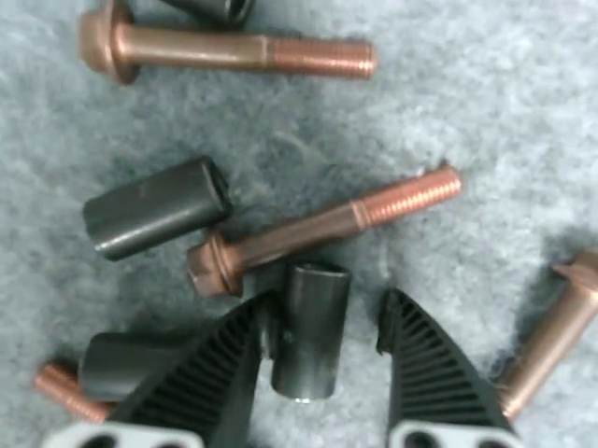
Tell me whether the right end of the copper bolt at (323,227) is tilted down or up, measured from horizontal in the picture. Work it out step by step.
Ends: right (459,178); left (190,274)
Result: Up.
